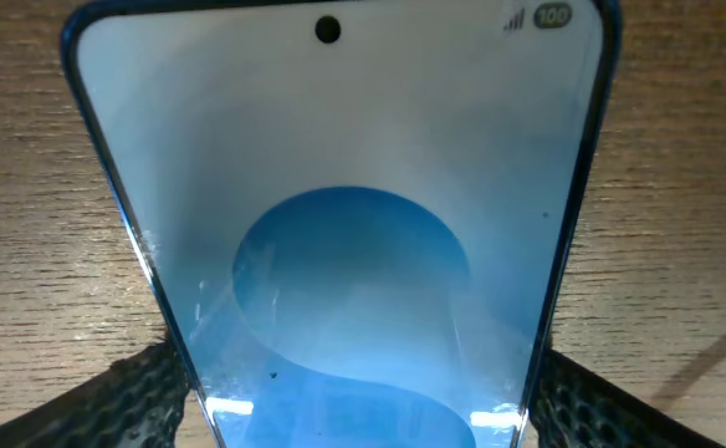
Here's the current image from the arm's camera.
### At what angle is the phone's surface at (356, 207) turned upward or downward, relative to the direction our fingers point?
3 degrees down.

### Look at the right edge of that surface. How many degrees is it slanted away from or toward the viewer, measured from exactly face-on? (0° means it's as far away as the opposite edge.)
3 degrees toward.

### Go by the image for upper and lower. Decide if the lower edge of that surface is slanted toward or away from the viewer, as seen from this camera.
Away.

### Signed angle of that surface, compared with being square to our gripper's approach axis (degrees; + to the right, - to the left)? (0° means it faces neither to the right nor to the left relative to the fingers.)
-2

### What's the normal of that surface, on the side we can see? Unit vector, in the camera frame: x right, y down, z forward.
[-0.03, 0.48, -0.87]

